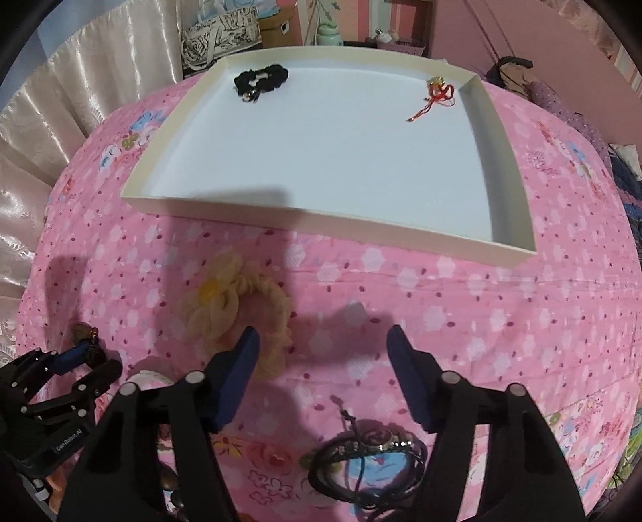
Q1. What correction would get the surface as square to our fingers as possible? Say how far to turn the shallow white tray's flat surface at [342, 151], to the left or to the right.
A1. Turn it right by 5 degrees.

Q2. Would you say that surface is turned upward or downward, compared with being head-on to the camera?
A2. Up.

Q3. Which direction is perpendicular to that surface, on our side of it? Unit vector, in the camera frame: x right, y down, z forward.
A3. [-0.08, -0.30, -0.95]

